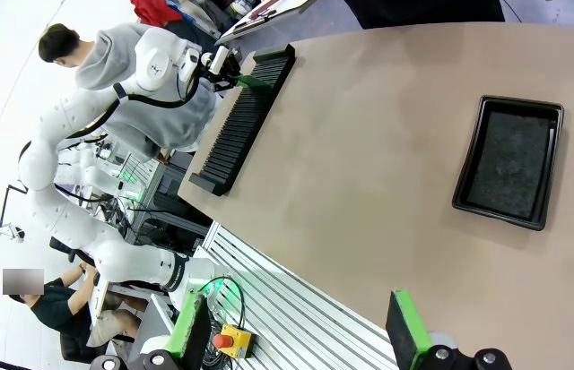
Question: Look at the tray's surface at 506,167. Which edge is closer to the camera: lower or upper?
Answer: The lower edge.

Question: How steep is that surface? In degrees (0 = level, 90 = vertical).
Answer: 1 degree.

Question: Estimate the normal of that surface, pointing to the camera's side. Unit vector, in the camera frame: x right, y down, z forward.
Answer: x=-0.67, y=-0.39, z=-0.63

